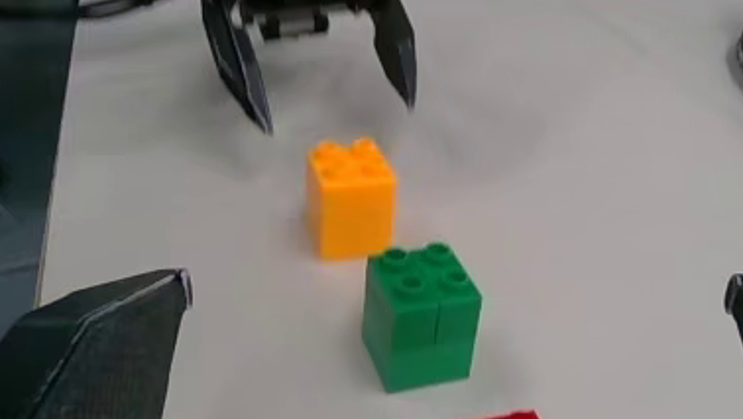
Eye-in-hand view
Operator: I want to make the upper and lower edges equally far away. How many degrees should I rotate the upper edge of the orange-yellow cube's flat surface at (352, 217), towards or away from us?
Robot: turn it away from us by 37 degrees
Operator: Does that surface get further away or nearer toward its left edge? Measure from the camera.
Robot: nearer
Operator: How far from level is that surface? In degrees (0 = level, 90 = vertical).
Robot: 87 degrees
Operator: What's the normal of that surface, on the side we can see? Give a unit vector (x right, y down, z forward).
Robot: [0.27, 0.57, -0.78]
